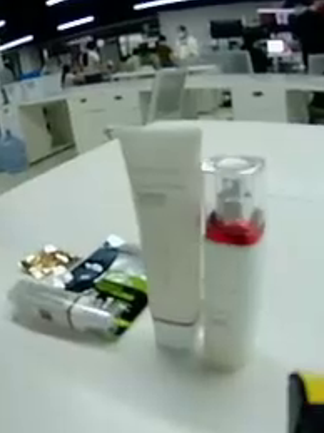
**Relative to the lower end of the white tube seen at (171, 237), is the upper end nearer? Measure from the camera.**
yep

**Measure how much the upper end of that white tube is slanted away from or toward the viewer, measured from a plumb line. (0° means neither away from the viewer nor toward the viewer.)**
away from the viewer by 2°

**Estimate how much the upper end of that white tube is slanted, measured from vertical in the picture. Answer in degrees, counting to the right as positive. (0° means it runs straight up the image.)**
-3

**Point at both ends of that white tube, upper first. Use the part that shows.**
(163, 124) and (175, 350)

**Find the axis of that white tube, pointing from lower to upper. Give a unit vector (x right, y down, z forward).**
(-0.07, -0.92, -0.39)

